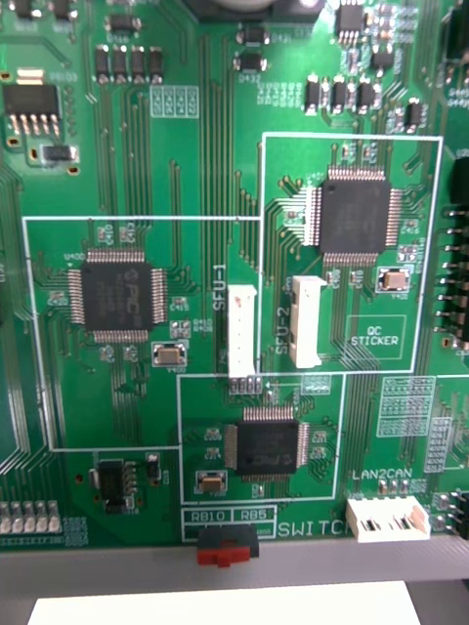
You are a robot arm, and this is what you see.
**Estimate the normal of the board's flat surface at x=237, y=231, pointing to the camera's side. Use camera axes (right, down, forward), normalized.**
(0.07, 0.25, -0.97)

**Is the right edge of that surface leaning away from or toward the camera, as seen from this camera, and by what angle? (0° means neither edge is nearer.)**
5 deg away

